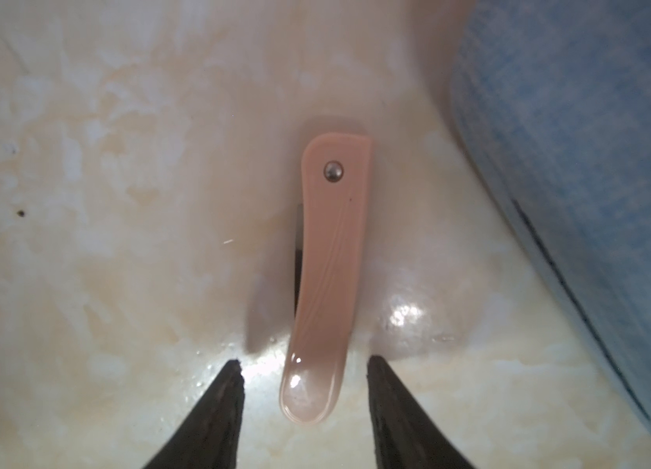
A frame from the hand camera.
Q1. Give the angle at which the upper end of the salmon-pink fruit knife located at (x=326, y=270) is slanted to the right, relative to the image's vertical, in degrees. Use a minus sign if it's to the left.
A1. 6

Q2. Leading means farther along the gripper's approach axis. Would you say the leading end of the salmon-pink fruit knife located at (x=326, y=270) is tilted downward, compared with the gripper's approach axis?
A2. No

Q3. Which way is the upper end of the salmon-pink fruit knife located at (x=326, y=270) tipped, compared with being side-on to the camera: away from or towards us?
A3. Towards

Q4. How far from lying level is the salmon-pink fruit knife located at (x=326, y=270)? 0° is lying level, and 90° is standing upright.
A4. 4°

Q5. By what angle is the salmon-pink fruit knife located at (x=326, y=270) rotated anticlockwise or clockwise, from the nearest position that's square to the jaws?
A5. Clockwise by 5°

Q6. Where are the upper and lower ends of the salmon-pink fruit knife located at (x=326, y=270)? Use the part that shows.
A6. (x=341, y=133) and (x=310, y=425)

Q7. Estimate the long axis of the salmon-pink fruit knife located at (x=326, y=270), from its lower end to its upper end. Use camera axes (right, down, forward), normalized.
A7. [0.11, -0.98, -0.16]

